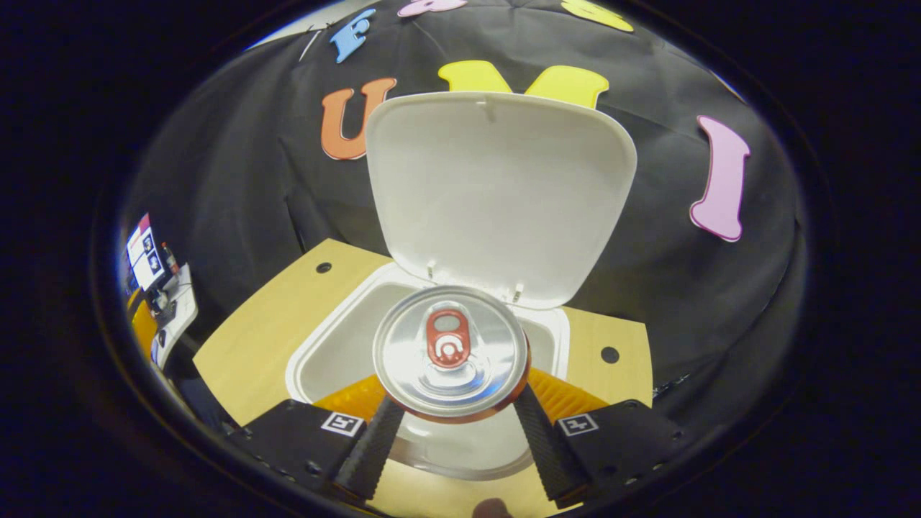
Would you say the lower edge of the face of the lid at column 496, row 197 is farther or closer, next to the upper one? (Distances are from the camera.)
Farther

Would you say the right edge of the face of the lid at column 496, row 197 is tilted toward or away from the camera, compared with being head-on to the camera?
Toward the camera

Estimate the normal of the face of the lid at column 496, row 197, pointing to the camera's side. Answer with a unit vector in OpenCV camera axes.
x=-0.36, y=0.59, z=-0.72

